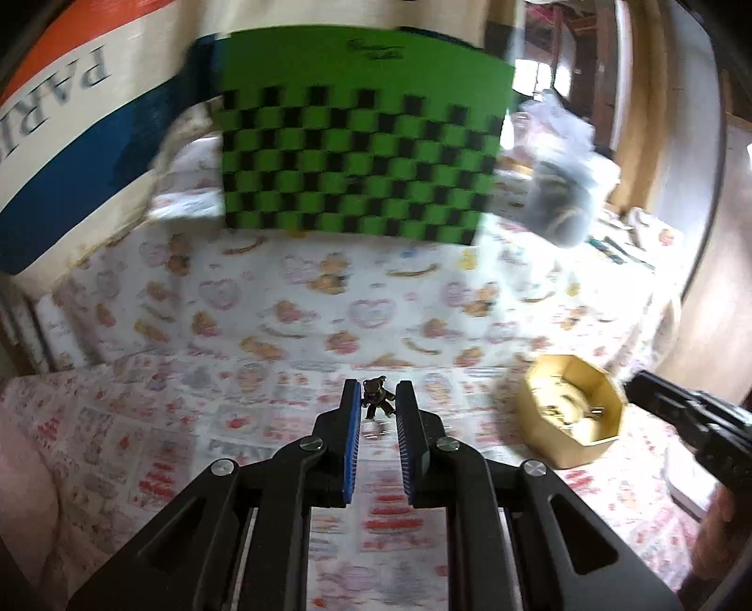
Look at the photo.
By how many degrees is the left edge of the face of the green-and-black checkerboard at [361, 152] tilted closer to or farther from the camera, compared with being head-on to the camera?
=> 2 degrees closer
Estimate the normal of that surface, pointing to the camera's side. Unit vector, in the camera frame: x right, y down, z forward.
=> [0.08, 0.62, -0.78]
